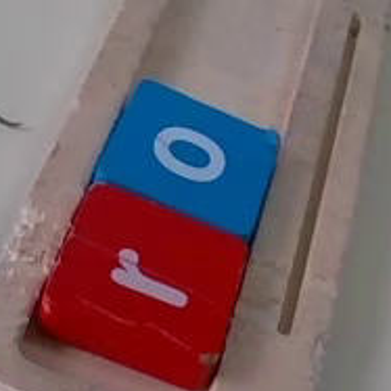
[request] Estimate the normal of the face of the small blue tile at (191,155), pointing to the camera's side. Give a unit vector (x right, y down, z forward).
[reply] x=0.32, y=-0.69, z=-0.65
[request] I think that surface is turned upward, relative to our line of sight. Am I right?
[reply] yes
